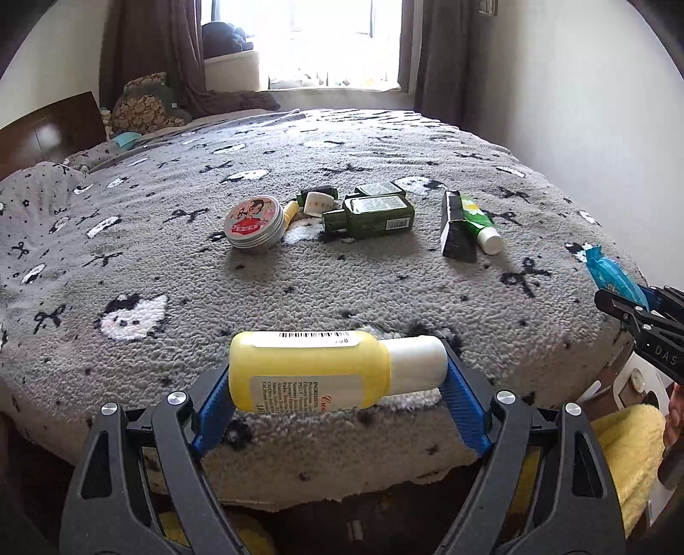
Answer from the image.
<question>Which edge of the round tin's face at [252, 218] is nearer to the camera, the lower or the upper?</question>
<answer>Lower.</answer>
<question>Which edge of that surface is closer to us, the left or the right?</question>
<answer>Right.</answer>
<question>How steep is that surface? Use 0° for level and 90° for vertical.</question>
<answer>17°.</answer>
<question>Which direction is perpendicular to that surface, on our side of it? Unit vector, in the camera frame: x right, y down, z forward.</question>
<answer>x=-0.15, y=-0.52, z=-0.84</answer>
